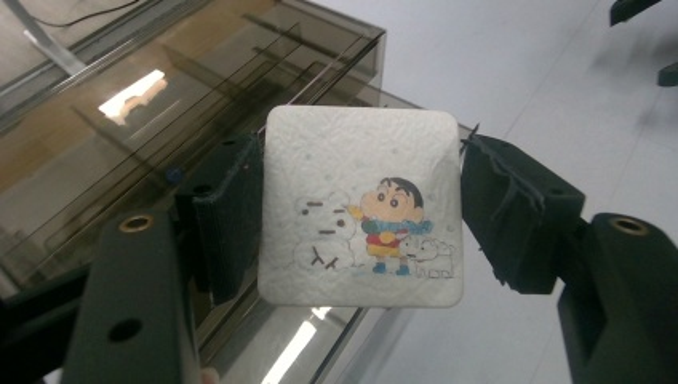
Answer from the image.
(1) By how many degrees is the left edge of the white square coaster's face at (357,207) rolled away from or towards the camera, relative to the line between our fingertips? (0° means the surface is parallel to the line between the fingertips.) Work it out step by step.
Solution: Normal (right, down, forward): (0.05, -0.18, -0.98)
Line between the fingertips: (1.00, 0.00, 0.00)
Result: 3° towards
